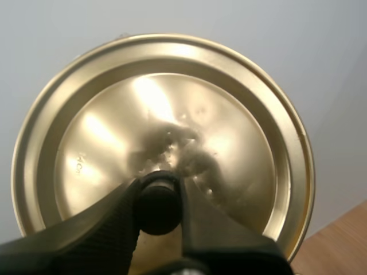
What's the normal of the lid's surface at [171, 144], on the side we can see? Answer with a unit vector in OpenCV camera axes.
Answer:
(0.01, 0.09, -1.00)
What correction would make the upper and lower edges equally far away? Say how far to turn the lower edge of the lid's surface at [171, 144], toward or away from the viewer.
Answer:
turn it 7° toward the viewer
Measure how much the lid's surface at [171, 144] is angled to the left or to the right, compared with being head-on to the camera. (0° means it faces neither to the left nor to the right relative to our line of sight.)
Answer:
3° left
